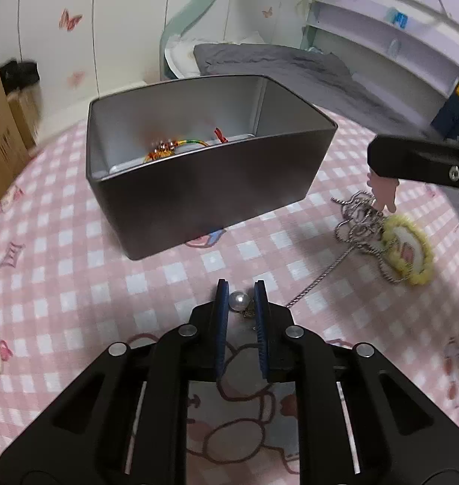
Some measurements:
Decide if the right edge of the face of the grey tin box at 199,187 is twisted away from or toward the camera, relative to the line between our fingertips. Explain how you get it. Normal (right, down, forward): x=0.46, y=0.78, z=-0.42
Line between the fingertips: x=1.00, y=0.01, z=-0.04
Result: Away.
